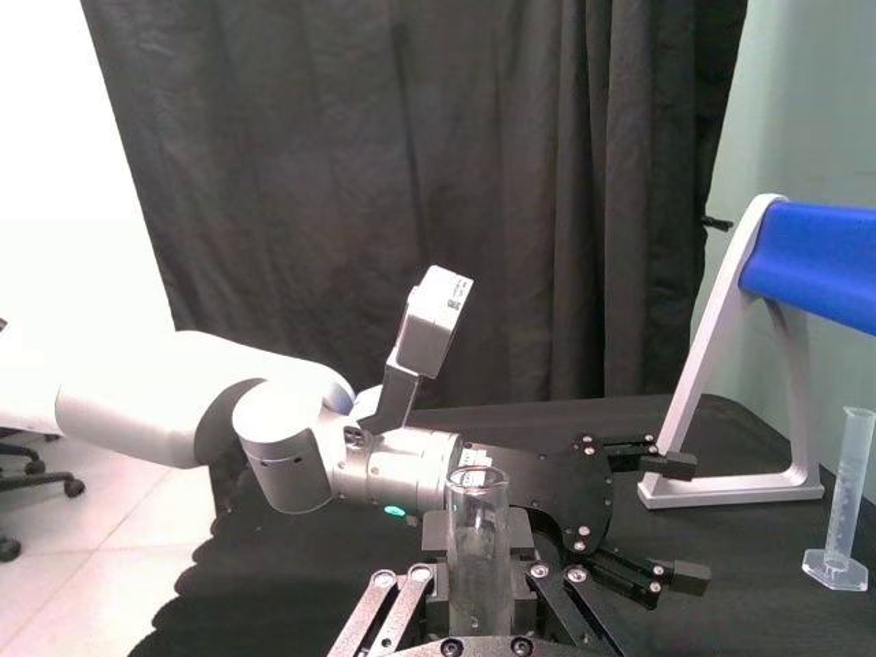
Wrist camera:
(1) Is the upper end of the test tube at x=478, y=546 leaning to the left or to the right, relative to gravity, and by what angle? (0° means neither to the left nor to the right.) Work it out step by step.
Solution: Ends: upper x=473, y=466; lower x=483, y=635
Axis, lower to upper (right, down, forward): (-0.05, -0.98, 0.20)
Up: (-0.06, -0.95, -0.30)
Result: 1° to the left
